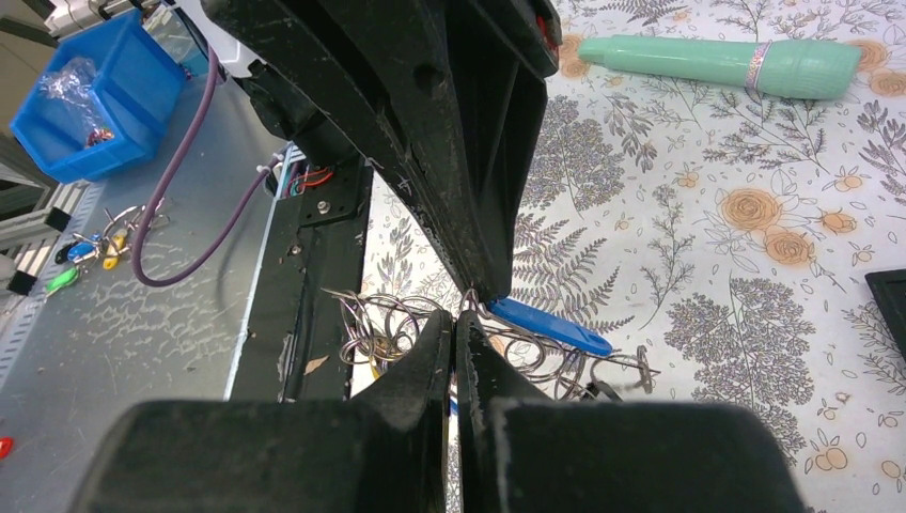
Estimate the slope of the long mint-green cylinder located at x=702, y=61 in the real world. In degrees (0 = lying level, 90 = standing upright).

5 degrees

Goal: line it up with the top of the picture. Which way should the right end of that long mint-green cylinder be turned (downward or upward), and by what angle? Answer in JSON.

{"turn": "up", "degrees": 5}

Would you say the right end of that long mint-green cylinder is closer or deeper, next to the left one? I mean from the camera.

closer

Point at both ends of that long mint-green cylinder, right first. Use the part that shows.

x=854, y=75 and x=578, y=49

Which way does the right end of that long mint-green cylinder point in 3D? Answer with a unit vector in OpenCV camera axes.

x=0.72, y=0.34, z=-0.60

